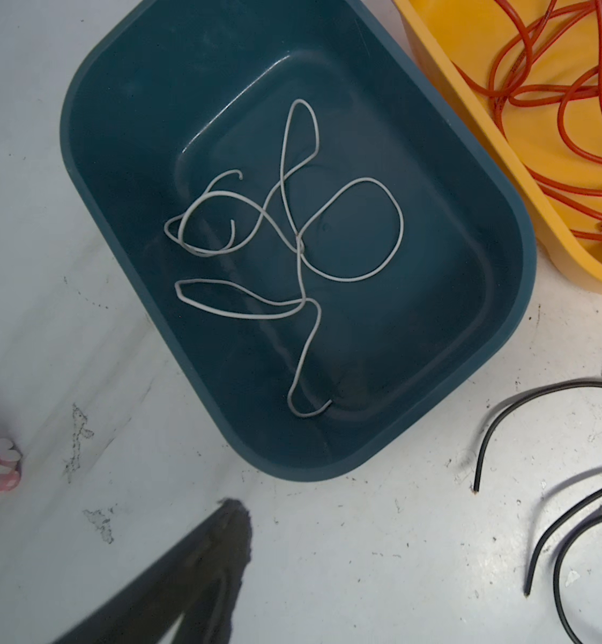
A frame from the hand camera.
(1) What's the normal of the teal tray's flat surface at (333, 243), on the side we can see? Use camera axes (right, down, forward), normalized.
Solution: [-0.45, -0.08, -0.89]
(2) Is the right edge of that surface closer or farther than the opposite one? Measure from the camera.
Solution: closer
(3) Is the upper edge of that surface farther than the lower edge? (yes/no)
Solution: yes
